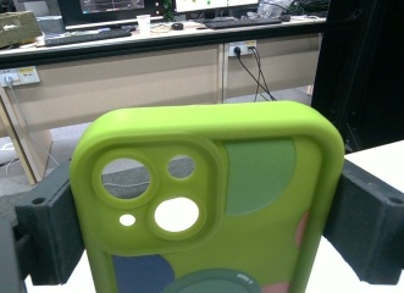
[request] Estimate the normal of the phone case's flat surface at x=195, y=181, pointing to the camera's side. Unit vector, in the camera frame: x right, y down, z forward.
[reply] x=0.16, y=0.36, z=-0.92
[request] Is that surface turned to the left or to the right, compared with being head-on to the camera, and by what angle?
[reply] 9° right
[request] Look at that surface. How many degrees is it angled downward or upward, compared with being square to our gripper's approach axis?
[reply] 4° down
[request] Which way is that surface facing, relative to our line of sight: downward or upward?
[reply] down
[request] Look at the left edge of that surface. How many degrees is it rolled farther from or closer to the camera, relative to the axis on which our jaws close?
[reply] 5° closer
